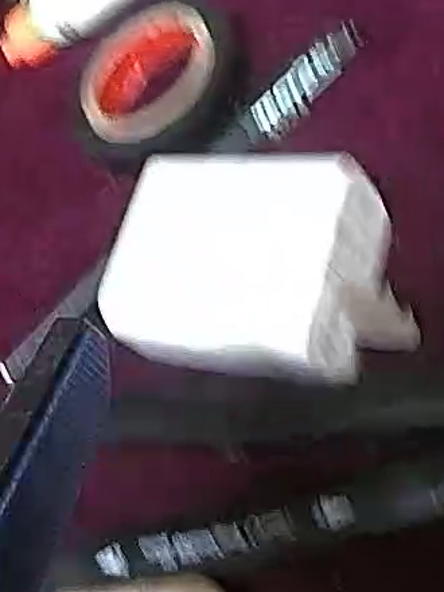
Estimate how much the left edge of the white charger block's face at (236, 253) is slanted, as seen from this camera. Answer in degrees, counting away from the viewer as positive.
33
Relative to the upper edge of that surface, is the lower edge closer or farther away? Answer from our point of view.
Closer.
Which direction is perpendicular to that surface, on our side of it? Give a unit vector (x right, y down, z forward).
[-0.51, -0.38, -0.77]
